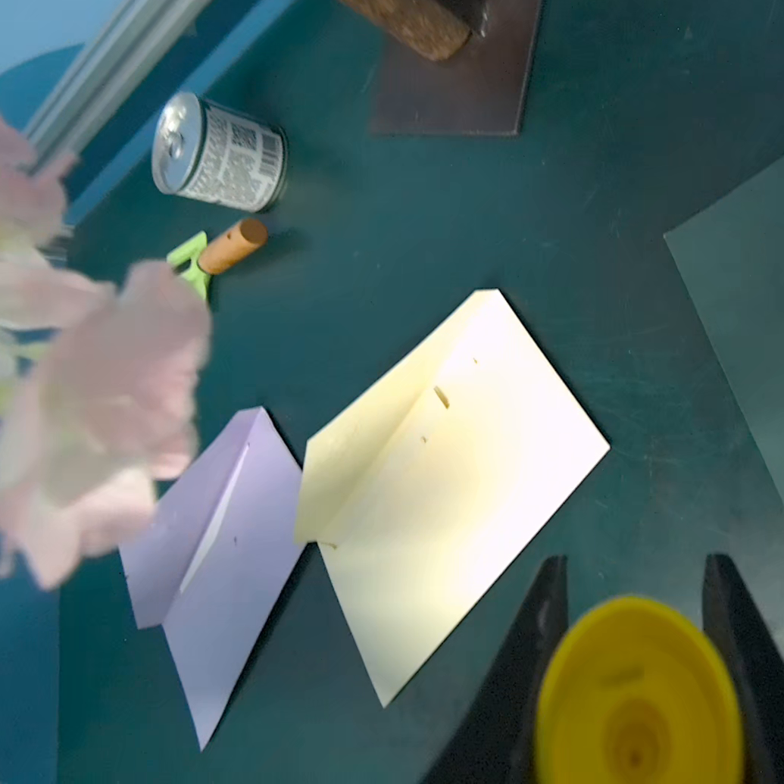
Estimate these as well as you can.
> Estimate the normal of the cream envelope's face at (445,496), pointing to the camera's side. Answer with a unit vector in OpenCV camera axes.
[-0.78, 0.00, -0.63]
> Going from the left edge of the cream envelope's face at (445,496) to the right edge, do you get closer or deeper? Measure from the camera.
Closer.
